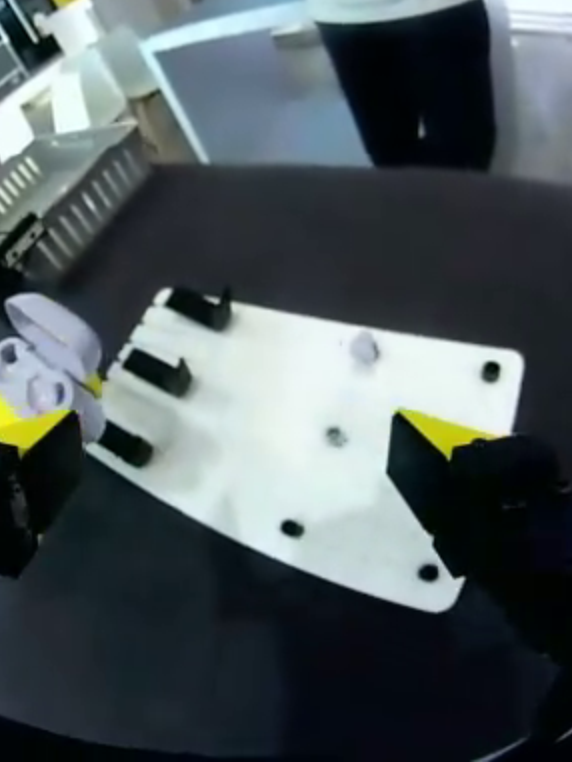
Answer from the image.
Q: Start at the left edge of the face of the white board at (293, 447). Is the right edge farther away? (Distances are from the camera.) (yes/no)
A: No.
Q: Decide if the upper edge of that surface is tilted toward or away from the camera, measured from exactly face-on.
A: Away from the camera.
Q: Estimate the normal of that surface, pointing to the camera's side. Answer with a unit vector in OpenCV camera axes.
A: [-0.31, -0.43, -0.85]
